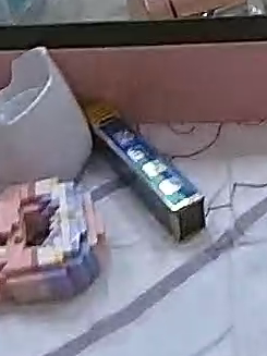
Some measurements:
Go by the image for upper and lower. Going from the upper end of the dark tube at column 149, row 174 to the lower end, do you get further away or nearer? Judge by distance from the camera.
nearer

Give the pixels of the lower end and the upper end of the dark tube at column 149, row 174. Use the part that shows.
column 201, row 230 and column 97, row 117

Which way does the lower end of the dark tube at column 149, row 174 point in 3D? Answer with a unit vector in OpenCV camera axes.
(0.54, 0.61, -0.58)

